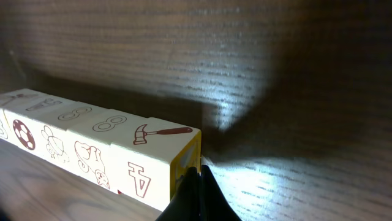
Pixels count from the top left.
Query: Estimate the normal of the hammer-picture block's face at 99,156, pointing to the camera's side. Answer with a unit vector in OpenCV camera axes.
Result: [-0.41, 0.33, -0.85]
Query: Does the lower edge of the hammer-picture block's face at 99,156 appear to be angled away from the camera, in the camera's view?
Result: Yes
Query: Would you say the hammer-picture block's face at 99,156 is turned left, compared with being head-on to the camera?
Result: Yes
